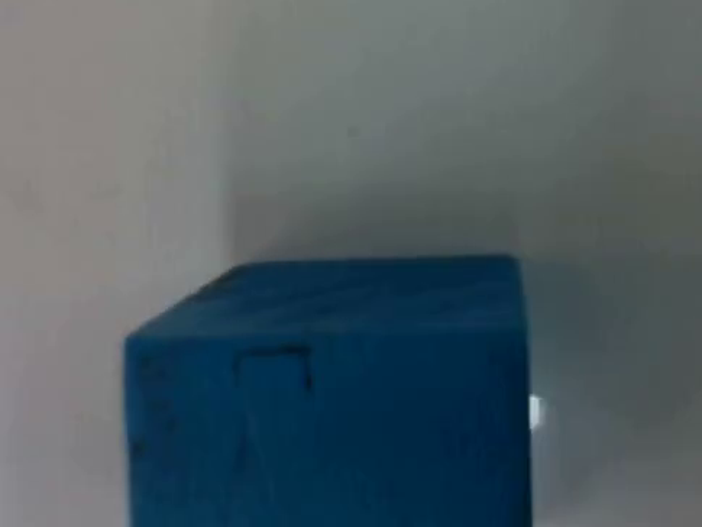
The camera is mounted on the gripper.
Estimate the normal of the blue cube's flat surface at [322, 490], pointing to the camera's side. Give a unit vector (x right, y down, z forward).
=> x=-0.18, y=0.21, z=-0.96
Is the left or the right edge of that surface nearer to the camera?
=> Right
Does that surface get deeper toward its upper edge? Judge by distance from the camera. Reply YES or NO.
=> NO
